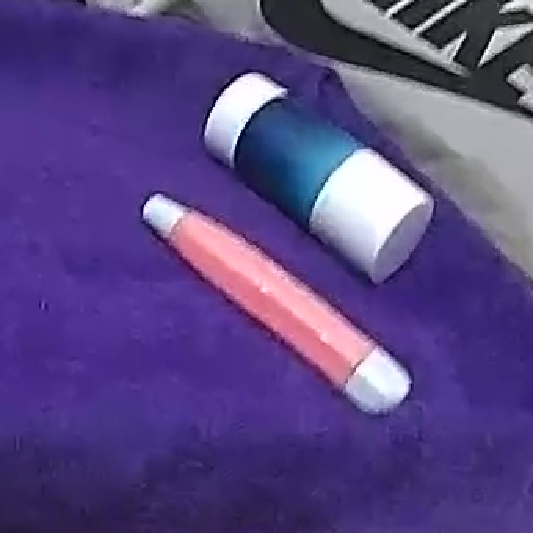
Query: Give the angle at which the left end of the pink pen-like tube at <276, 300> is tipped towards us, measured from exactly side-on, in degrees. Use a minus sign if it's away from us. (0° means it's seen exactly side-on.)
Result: -14
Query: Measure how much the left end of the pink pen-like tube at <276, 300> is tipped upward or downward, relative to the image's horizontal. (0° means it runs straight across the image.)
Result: Up by 39°.
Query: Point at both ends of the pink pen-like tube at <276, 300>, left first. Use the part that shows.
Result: <146, 203> and <398, 406>
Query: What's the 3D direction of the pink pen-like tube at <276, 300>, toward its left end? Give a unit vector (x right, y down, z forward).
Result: (-0.77, -0.58, 0.26)
